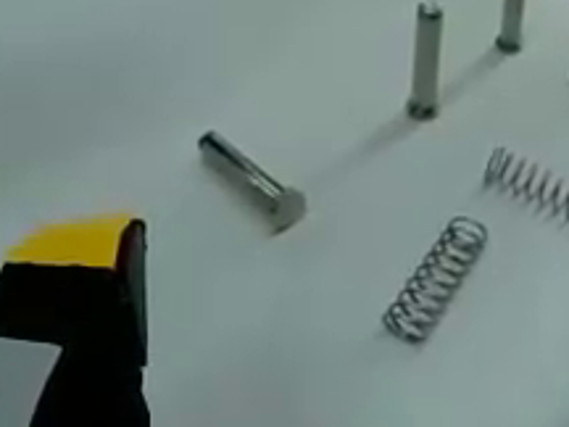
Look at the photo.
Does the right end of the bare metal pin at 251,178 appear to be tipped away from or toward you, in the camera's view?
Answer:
Toward me
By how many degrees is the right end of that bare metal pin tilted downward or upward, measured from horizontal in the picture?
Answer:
40 degrees downward
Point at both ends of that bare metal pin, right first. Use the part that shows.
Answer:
301,218 and 202,136
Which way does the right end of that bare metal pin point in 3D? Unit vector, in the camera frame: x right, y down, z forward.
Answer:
[0.64, 0.52, -0.57]
